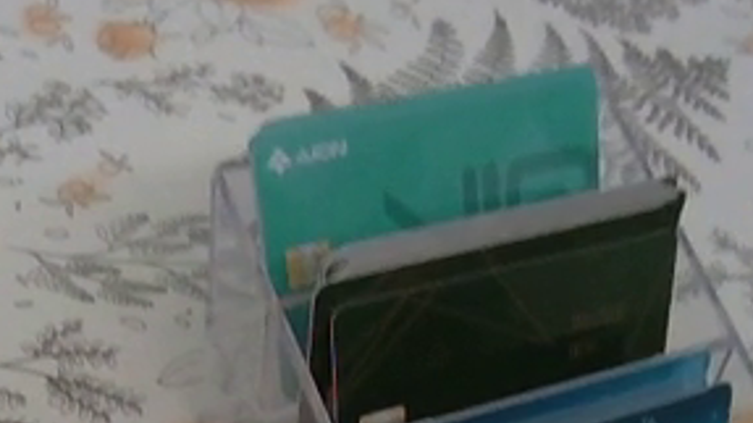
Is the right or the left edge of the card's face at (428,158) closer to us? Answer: Left
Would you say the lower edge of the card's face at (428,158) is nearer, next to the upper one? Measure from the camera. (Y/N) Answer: Y
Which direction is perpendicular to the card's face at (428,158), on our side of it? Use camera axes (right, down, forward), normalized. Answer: (0.52, -0.11, -0.85)
